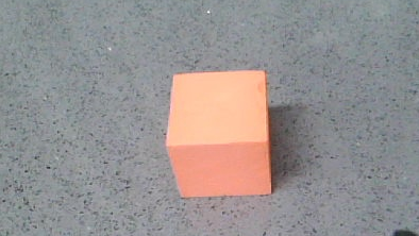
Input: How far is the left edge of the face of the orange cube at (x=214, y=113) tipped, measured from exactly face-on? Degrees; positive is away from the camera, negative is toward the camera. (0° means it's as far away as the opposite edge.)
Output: 8
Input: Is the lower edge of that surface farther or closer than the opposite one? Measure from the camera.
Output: closer
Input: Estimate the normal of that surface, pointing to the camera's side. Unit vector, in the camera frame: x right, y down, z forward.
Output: x=-0.11, y=-0.64, z=-0.76
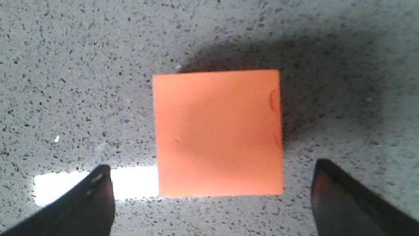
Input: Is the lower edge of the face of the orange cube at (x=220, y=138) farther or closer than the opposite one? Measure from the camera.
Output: farther
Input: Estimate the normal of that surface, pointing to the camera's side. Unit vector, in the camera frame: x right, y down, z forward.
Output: x=-0.05, y=0.09, z=-0.99
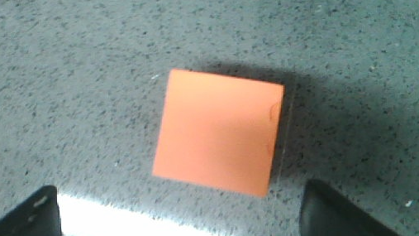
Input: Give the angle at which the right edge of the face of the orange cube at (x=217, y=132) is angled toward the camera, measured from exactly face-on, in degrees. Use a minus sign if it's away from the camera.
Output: 4
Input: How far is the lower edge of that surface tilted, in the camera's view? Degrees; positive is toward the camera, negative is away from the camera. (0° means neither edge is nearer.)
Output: 1
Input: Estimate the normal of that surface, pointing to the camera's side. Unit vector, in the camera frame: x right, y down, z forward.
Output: x=-0.09, y=-0.06, z=-0.99
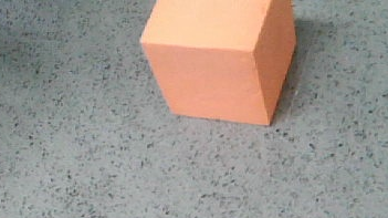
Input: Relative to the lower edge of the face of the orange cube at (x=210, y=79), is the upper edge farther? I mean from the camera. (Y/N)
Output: N
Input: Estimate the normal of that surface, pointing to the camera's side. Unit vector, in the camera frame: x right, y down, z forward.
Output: x=-0.29, y=0.80, z=-0.53
